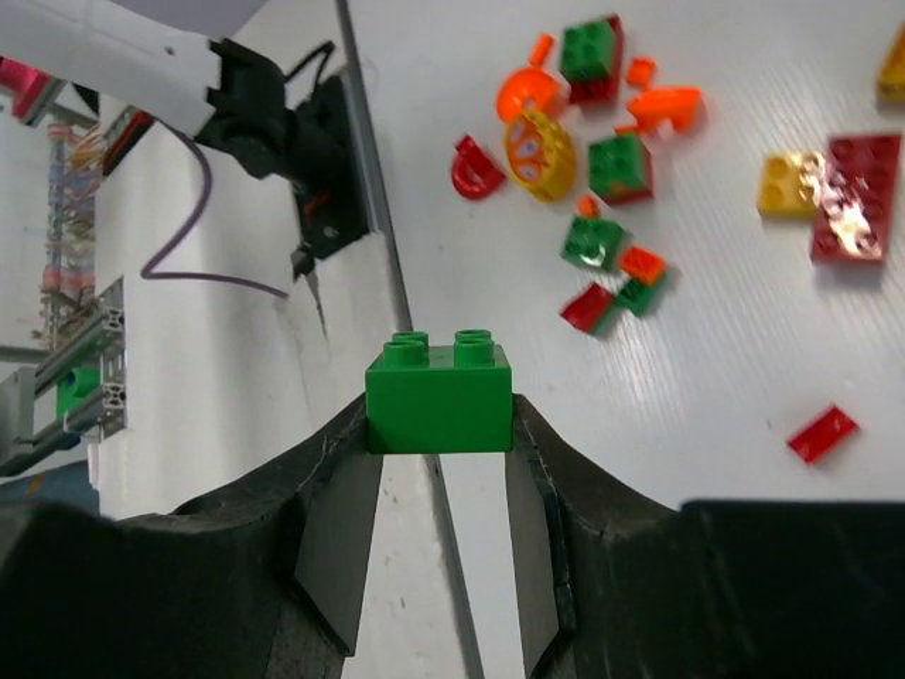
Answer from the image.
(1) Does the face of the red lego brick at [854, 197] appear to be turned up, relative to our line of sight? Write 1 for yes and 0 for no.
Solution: 1
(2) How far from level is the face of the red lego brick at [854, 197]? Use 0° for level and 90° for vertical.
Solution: 2°
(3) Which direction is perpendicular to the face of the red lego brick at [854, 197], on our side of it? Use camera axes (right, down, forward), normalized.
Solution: [-0.61, -0.13, -0.78]
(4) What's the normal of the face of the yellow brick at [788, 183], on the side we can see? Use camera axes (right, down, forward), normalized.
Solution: [-0.68, -0.13, -0.73]
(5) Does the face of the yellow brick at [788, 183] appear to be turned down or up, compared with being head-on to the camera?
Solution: up
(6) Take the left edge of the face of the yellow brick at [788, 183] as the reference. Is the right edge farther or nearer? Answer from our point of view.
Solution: nearer
